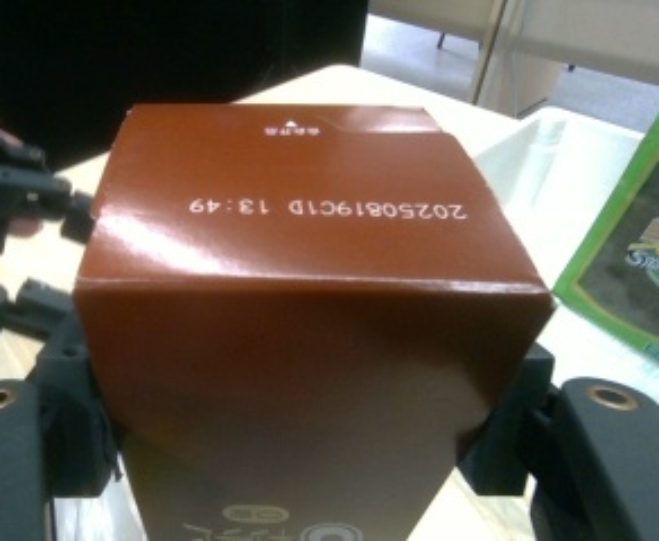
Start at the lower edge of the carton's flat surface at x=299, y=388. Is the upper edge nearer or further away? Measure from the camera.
Nearer.
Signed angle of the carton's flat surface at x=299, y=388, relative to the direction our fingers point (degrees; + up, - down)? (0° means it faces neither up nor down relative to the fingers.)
-22
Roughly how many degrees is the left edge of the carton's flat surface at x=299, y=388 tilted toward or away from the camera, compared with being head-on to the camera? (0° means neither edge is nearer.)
8° toward the camera.
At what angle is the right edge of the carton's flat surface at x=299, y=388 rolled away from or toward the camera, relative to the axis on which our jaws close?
1° toward the camera.
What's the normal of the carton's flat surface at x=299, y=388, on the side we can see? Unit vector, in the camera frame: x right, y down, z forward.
(0.14, 0.65, -0.75)
